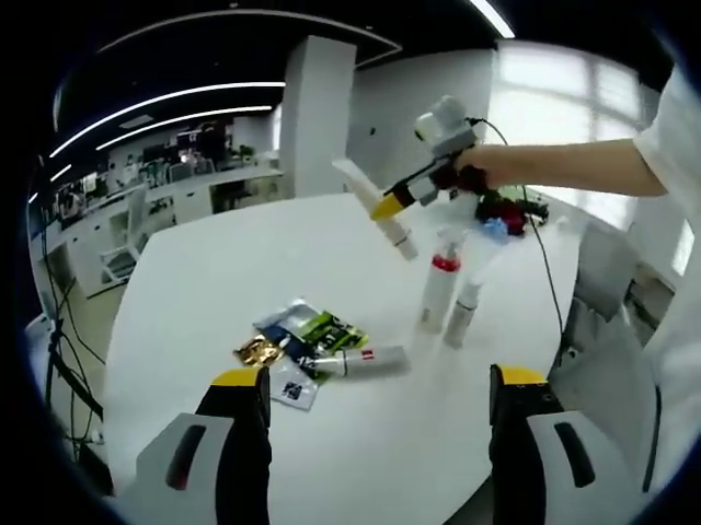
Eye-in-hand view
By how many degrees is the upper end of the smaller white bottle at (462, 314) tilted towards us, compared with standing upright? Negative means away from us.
-3
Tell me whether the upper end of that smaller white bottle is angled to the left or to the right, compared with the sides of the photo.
right
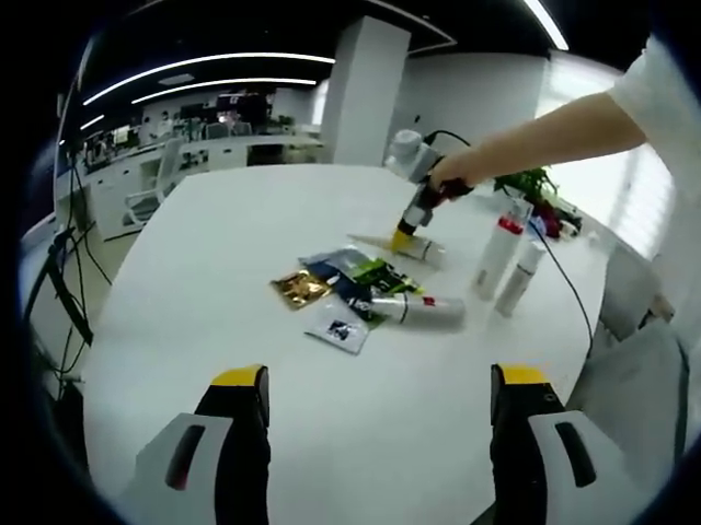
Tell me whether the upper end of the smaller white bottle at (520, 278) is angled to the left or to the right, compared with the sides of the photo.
right
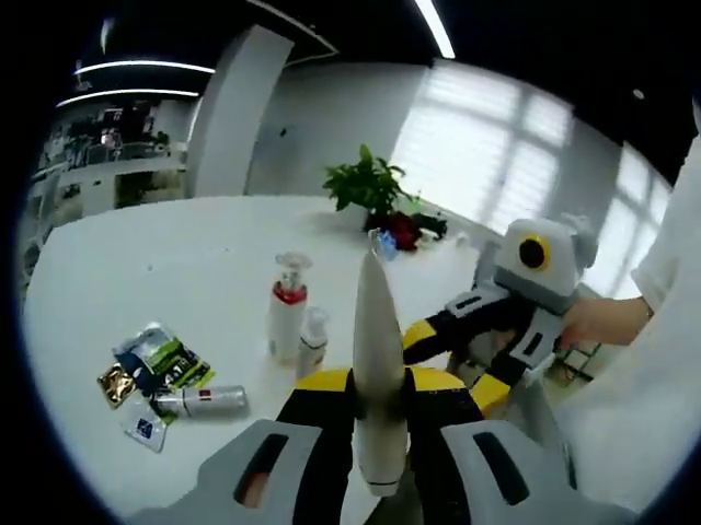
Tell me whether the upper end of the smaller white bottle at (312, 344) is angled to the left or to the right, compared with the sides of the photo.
right
